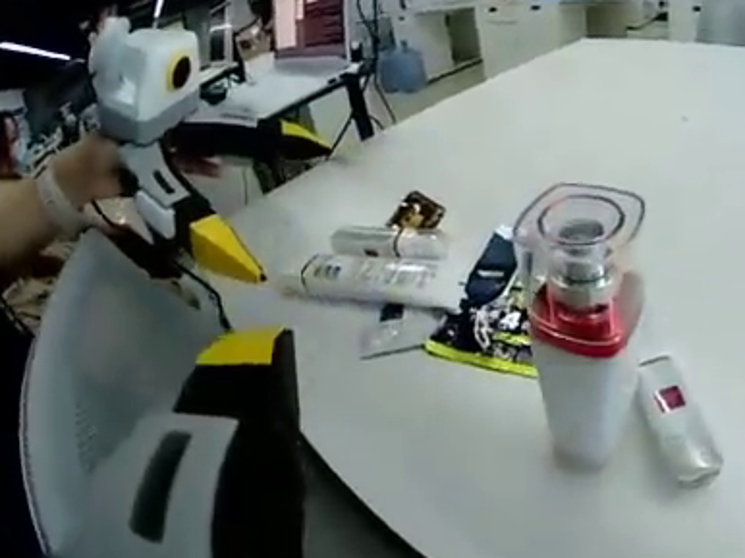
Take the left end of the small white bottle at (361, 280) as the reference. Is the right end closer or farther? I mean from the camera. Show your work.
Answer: Ends: right (444, 282); left (279, 274)
Axis, left to right (right, down, forward): [0.90, 0.01, -0.44]
Result: closer
